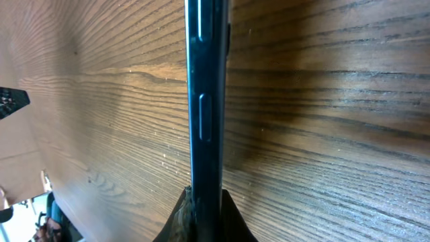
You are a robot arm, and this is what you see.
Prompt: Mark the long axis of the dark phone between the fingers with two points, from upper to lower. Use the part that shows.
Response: (206, 0) and (207, 241)

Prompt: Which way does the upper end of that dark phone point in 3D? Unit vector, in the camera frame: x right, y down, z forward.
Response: (0.00, -0.96, -0.29)

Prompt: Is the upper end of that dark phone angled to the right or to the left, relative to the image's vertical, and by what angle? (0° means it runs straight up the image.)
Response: 0 degrees.

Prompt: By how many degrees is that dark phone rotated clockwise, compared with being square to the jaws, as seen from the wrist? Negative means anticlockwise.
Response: 0

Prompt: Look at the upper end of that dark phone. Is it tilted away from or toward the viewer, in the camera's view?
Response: Toward the viewer.

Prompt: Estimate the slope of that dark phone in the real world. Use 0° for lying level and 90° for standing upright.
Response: 2 degrees.

